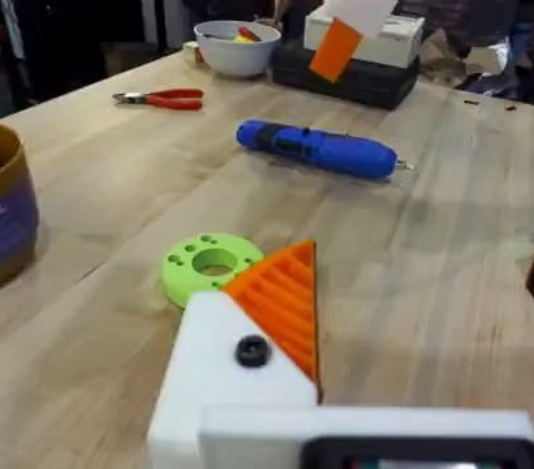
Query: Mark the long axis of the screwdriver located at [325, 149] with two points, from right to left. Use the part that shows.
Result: [412, 169] and [237, 130]
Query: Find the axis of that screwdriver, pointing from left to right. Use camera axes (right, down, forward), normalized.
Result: [0.91, 0.25, -0.33]
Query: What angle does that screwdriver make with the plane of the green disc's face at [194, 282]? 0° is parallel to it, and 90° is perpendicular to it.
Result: 1°
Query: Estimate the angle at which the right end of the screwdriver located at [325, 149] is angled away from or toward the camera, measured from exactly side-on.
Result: 16° toward
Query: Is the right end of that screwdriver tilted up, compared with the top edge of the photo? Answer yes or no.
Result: no
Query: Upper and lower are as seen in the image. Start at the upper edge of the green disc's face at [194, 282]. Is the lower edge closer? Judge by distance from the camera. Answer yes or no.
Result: yes
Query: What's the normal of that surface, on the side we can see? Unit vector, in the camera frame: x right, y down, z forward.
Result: [0.03, -0.81, -0.59]
